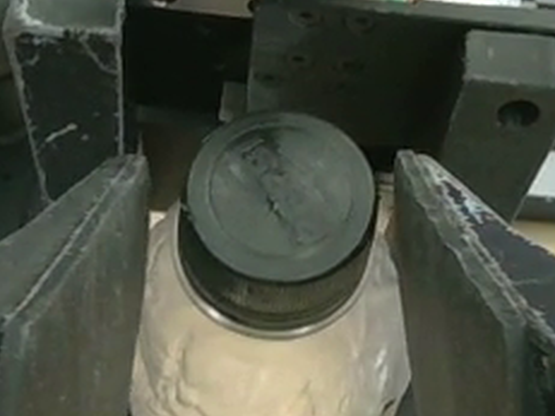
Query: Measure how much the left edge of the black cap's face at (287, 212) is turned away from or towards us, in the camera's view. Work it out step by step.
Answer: Normal (right, down, forward): [0.06, -0.38, -0.92]
Result: towards us by 4°
